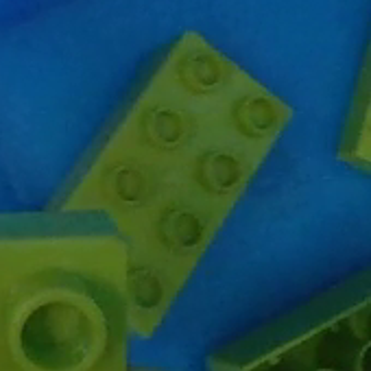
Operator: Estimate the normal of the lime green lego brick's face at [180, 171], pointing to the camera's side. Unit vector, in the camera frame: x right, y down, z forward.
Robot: [0.42, -0.08, -0.90]
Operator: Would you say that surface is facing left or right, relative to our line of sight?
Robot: right
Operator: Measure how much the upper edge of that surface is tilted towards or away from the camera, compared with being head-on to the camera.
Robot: away by 6 degrees
